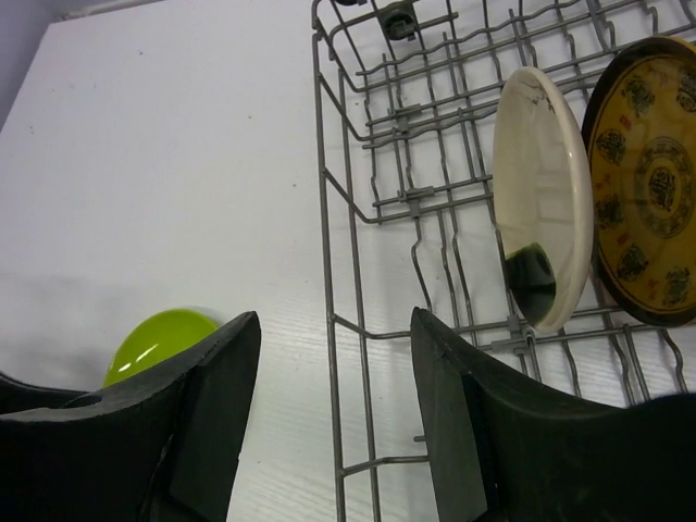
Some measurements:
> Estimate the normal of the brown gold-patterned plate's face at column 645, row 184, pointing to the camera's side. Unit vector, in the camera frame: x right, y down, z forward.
(-0.99, 0.11, 0.09)
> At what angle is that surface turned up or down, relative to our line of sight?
down by 8°
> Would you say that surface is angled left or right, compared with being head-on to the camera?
left
